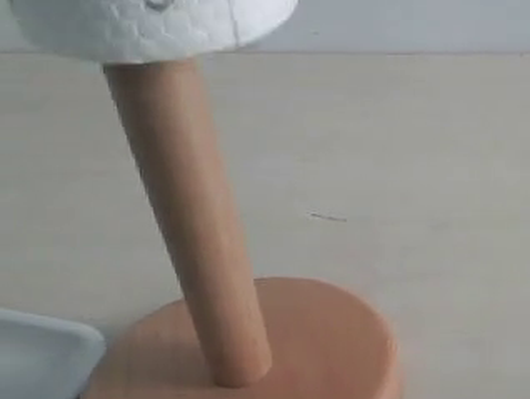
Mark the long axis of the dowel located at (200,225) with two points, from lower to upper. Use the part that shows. (251,384) and (146,58)
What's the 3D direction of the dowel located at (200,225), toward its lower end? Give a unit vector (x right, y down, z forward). [0.19, 0.82, 0.53]
